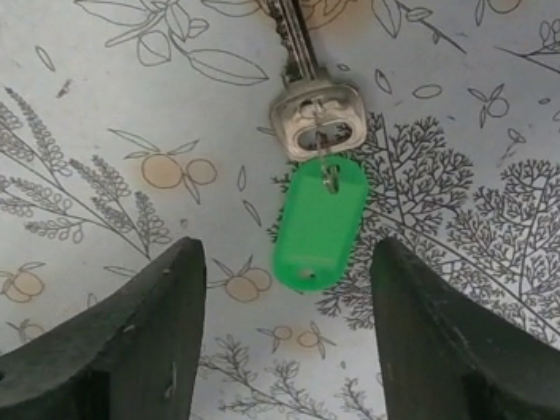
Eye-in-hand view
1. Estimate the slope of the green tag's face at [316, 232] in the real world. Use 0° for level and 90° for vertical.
2°
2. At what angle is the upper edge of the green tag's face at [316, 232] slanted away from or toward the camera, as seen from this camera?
39° toward
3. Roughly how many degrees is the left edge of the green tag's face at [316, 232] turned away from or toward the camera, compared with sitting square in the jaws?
3° toward
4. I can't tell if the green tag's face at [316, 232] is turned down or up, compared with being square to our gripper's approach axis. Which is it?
up
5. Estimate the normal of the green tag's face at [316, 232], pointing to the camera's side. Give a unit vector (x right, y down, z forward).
[0.03, 0.60, -0.80]
